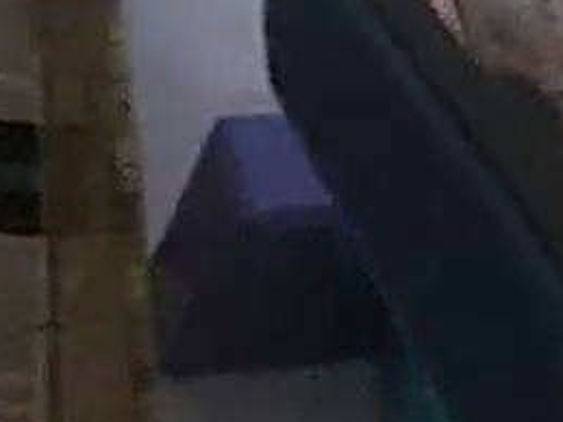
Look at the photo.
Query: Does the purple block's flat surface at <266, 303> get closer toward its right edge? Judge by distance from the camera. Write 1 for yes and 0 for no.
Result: 0
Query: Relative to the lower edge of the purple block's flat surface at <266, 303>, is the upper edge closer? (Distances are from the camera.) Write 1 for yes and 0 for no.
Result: 1
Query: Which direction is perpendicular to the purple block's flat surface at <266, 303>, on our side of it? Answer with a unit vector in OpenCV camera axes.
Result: [0.25, 0.79, -0.56]
